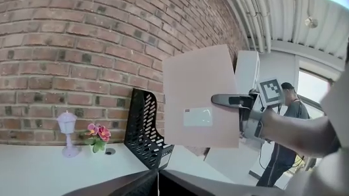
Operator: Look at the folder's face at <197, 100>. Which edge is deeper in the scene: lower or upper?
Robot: the upper edge
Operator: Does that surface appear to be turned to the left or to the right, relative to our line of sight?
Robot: to the left
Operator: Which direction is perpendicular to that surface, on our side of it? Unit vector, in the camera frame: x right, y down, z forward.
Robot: [-0.42, -0.21, -0.89]
